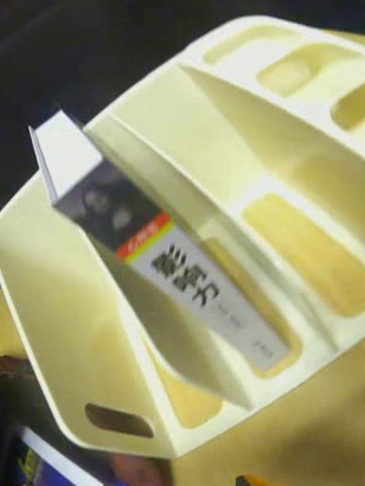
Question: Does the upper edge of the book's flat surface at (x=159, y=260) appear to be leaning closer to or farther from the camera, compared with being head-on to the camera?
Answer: closer

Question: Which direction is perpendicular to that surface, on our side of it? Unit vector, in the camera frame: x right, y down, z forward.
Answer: (0.39, 0.53, -0.75)

